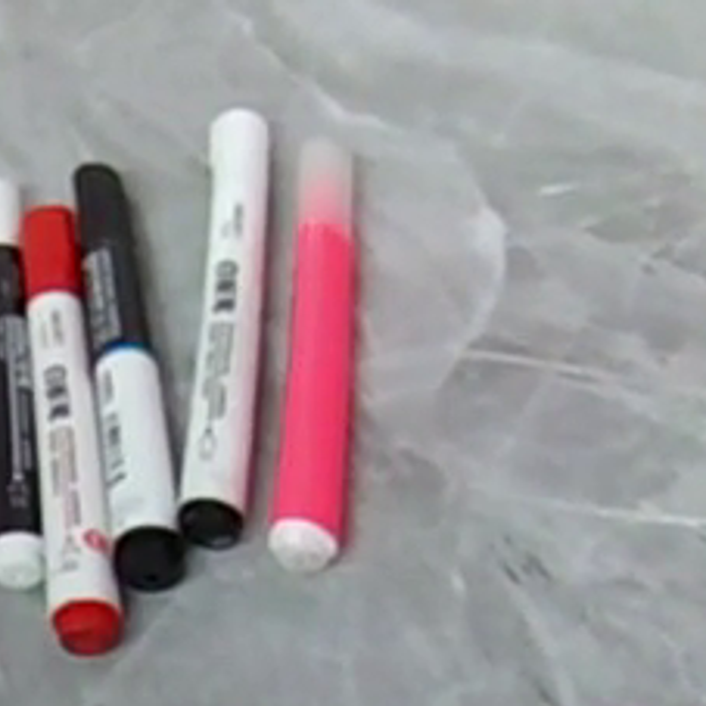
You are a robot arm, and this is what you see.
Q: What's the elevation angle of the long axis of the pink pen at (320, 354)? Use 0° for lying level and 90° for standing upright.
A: 1°
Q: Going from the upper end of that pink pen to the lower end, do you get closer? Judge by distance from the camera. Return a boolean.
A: true
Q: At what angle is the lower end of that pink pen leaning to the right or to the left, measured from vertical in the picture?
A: to the left by 3°
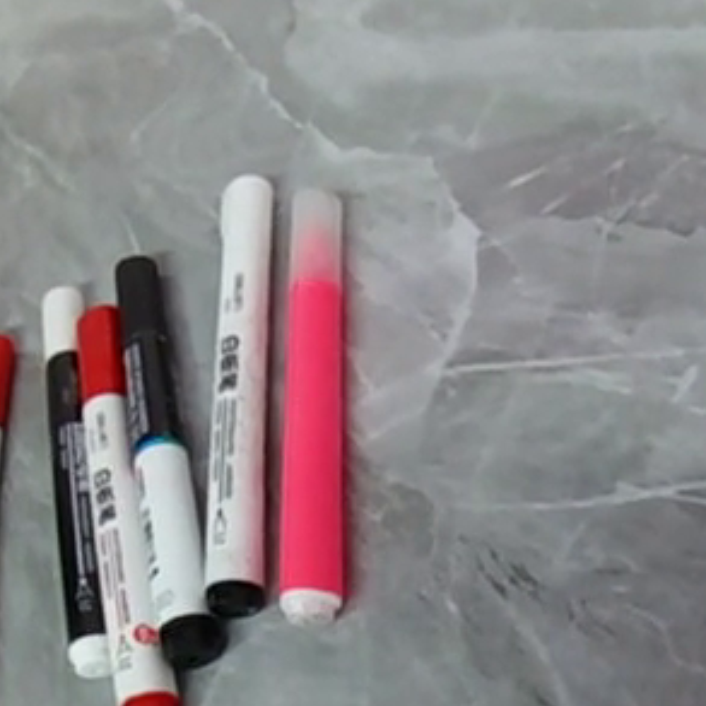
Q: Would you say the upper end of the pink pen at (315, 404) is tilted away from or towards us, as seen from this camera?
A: away from us
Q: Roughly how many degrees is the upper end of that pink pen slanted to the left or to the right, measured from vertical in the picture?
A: to the right by 1°
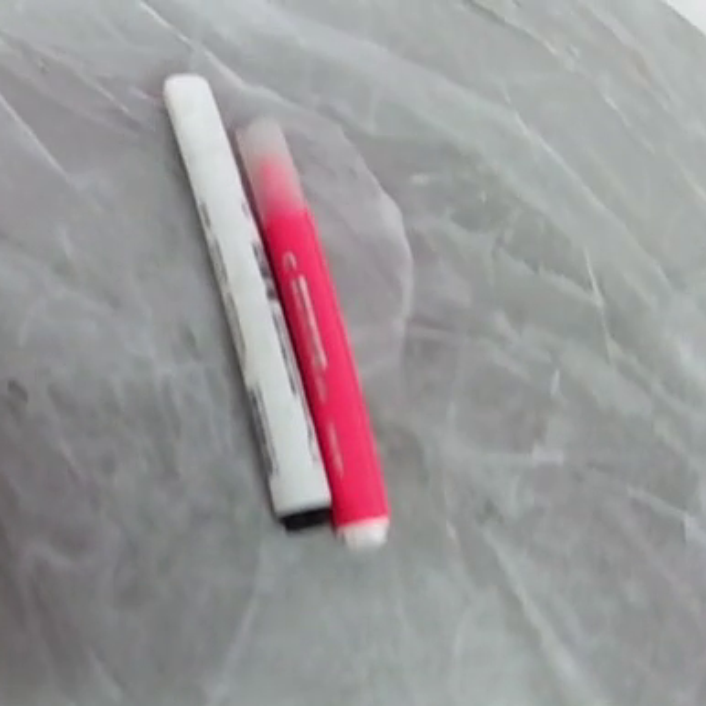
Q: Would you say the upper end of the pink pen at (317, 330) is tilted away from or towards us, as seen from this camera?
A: away from us
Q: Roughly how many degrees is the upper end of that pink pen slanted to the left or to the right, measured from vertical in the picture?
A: to the left by 15°
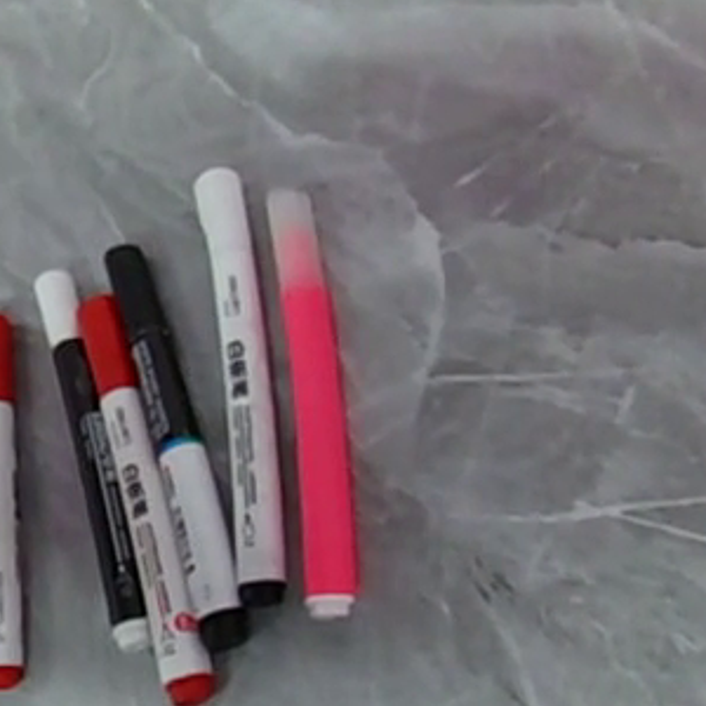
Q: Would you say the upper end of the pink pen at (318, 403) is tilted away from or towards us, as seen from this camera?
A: away from us
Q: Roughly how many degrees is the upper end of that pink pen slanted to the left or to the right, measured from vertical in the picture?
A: to the left by 6°
